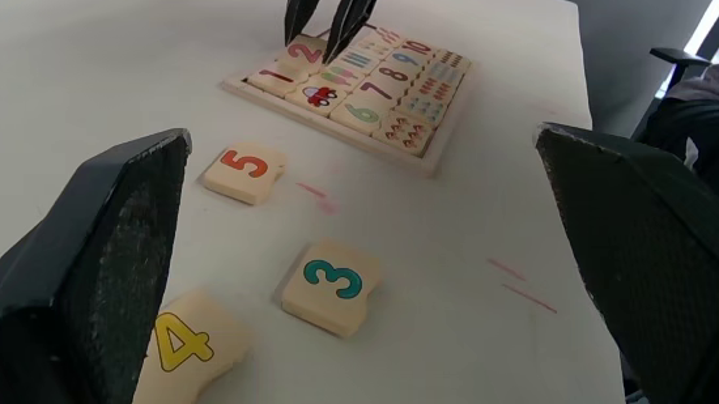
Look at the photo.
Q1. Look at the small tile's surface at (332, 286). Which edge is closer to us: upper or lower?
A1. the lower edge

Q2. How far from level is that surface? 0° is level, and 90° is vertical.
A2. 3 degrees

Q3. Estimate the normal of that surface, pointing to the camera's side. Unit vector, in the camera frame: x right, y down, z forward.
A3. (0.26, -0.79, -0.56)

